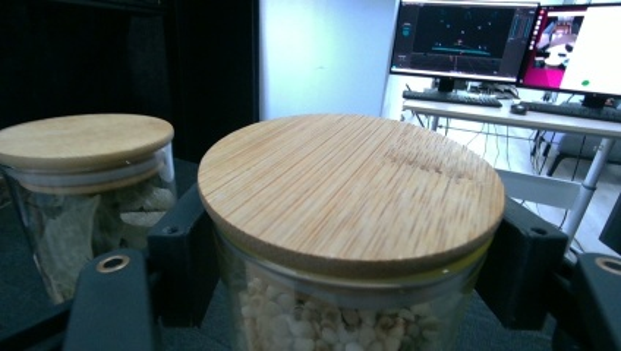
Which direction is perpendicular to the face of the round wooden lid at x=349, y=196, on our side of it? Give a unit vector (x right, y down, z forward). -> [0.03, -0.86, -0.51]
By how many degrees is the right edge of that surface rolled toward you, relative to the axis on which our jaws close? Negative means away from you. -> -1
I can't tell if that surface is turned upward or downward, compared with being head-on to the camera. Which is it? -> Upward
